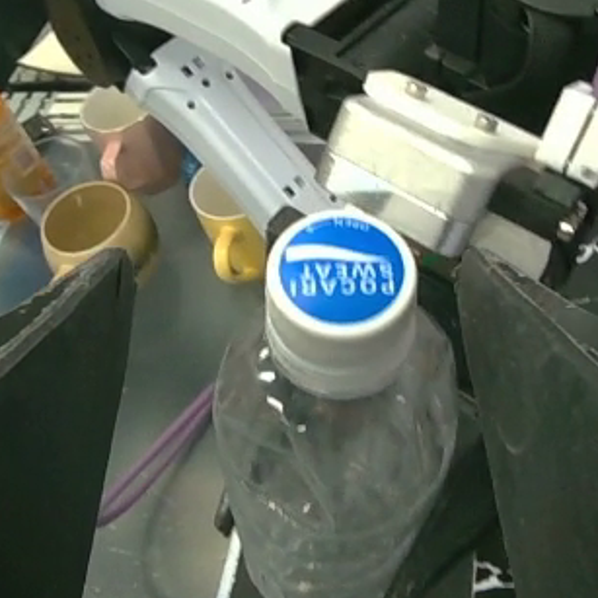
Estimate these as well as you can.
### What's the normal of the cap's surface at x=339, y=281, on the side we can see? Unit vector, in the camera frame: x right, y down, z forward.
[0.00, -0.49, -0.87]

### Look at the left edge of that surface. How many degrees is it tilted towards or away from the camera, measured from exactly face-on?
Towards by 3 deg

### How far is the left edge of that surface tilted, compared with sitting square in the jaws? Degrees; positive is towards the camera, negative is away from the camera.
0

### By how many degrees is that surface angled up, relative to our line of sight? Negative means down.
31

